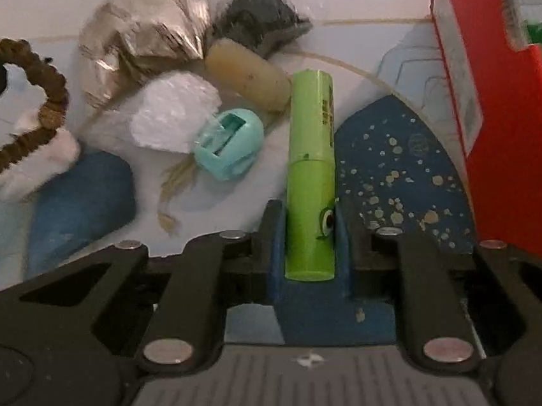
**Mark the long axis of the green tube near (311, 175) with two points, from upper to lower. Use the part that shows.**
(312, 69) and (309, 282)

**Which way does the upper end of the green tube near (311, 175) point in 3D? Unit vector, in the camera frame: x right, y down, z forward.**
[0.06, -0.88, 0.47]

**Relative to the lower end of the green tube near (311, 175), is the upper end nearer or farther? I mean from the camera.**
Farther

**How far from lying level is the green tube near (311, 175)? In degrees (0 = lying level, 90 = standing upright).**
8 deg

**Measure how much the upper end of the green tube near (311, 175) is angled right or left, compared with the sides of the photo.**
Right by 1 deg

